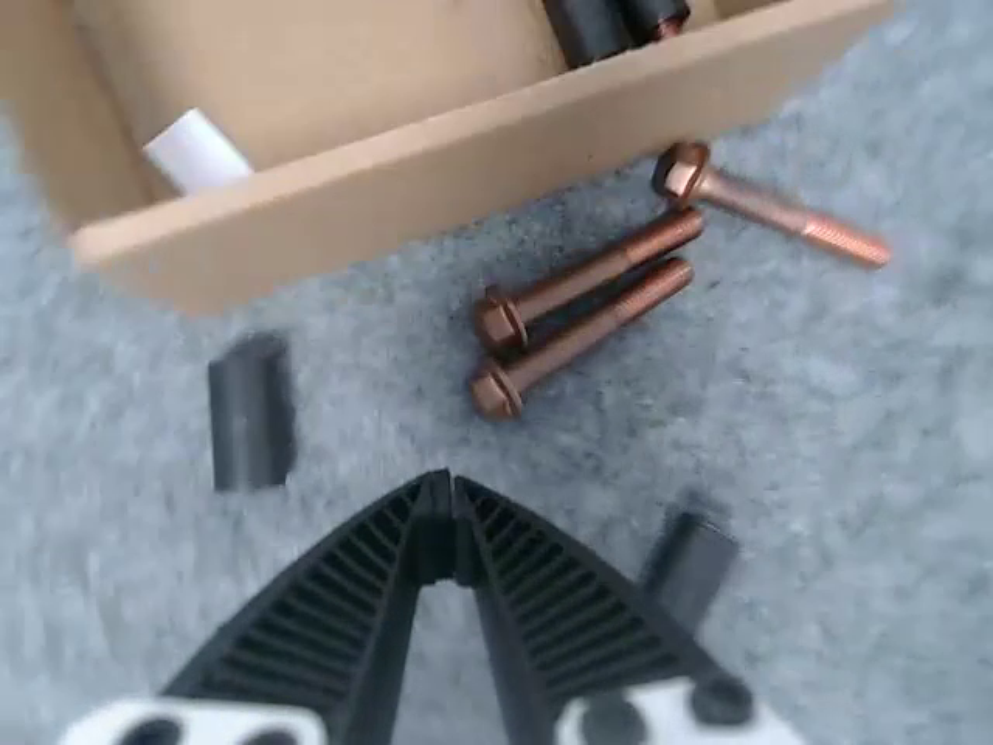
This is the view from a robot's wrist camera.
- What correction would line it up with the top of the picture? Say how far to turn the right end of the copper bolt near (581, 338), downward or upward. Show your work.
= Ends: right (691, 266); left (476, 406)
Result: Turn it down by 33 degrees
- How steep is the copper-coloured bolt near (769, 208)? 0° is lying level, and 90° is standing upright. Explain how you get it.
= Ends: right (890, 258); left (658, 163)
Axis, left to right (right, down, forward): [0.93, 0.34, 0.13]
Up: [0.10, -0.12, -0.99]
Result: 4 degrees
